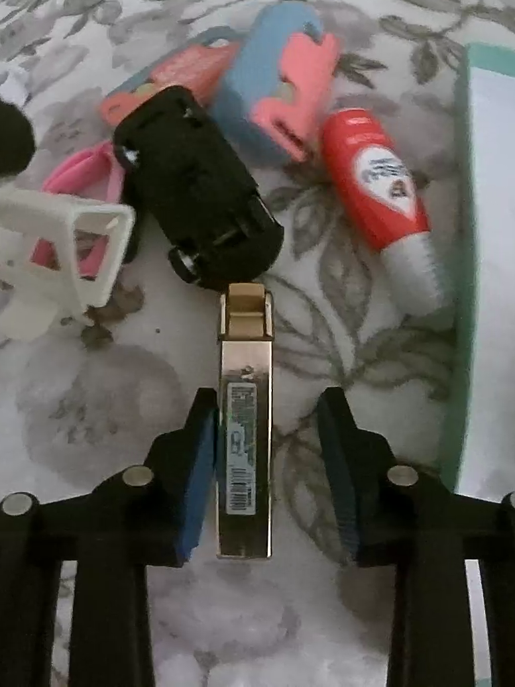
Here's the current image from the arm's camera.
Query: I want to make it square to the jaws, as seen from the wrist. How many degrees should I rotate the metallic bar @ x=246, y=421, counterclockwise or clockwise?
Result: turn it 1° counterclockwise
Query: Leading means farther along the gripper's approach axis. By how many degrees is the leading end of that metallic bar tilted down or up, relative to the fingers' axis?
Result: 59° up
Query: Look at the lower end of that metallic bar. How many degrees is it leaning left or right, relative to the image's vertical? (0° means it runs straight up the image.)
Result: 2° left
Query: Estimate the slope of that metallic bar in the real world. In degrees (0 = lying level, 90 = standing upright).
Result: 1°
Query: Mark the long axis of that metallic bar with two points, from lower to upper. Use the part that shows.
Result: x=243, y=557 and x=250, y=283
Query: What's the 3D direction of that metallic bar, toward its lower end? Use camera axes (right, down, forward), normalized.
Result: (-0.03, 0.99, -0.16)
